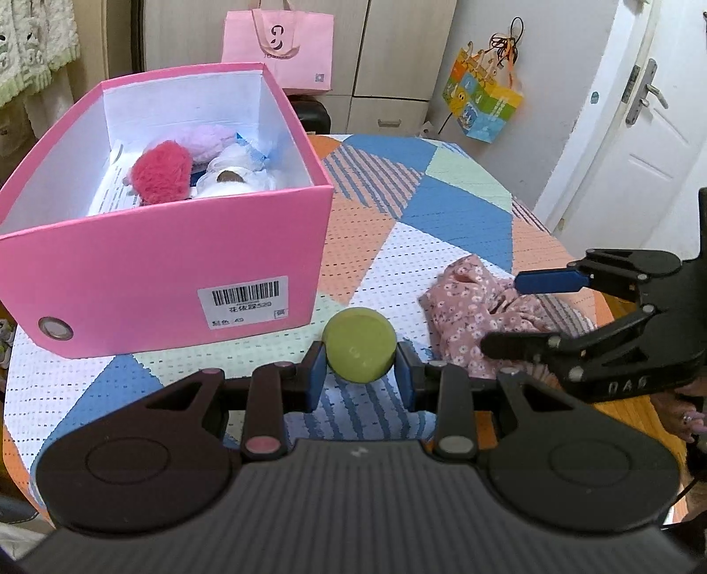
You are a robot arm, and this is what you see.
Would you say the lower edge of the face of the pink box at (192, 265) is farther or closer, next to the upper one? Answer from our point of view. farther
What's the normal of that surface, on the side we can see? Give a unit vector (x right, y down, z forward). x=0.32, y=0.76, z=-0.57
